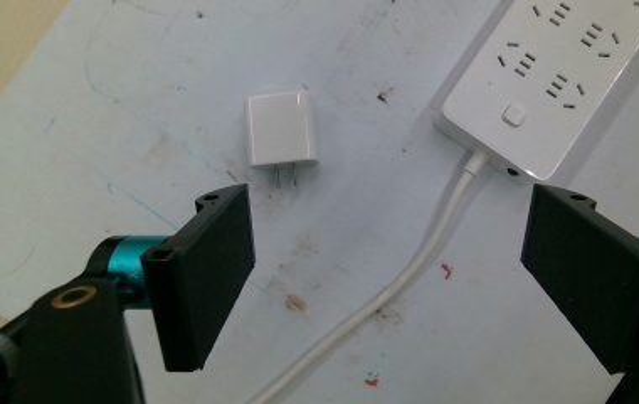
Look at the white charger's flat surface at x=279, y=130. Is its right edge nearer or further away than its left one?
Nearer
